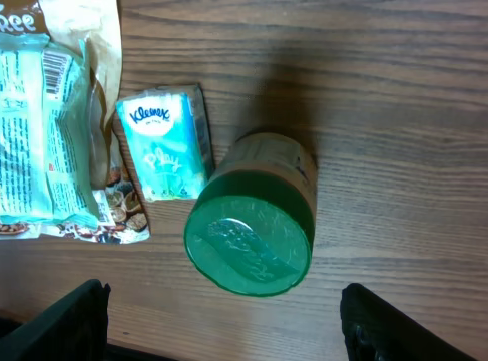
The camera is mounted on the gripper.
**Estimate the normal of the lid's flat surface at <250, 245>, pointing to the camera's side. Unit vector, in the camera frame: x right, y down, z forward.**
(-0.22, 0.46, -0.86)

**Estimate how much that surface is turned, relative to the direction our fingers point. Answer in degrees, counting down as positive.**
4

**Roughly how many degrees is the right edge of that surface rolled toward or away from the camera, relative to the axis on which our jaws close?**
14 degrees toward the camera.

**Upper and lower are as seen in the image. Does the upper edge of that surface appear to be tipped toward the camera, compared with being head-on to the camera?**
Yes.

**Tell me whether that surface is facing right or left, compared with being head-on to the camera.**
Left.

